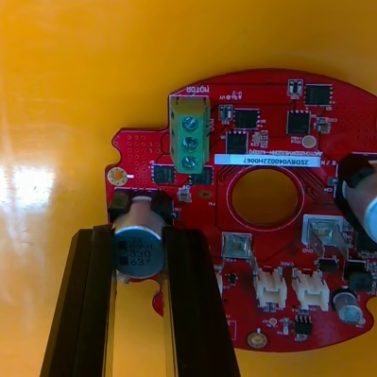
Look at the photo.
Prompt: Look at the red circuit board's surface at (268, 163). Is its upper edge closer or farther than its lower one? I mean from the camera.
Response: Closer.

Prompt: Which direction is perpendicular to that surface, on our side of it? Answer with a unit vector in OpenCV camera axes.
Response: (0.04, 0.54, -0.84)

